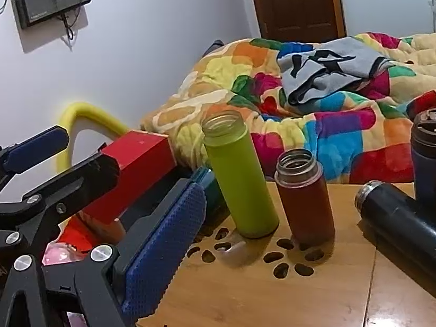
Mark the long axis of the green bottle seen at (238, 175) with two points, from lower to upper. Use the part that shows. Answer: (261, 237) and (219, 112)
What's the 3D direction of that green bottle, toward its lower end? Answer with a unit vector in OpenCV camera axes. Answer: x=0.28, y=0.84, z=0.45
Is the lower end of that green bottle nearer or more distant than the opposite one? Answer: more distant
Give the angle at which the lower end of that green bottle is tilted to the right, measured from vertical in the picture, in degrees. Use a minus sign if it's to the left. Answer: 18
